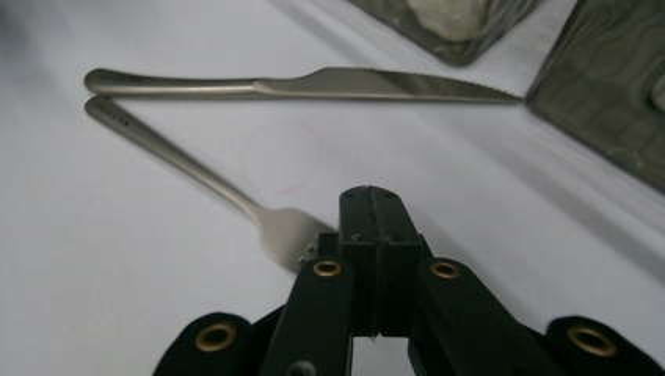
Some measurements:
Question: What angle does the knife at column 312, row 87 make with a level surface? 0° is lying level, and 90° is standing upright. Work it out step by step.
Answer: Ends: left column 86, row 87; right column 523, row 89
Axis, right to left (right, down, forward): x=-0.99, y=-0.05, z=0.15
Up: x=-0.13, y=-0.42, z=-0.90
Result: 1°

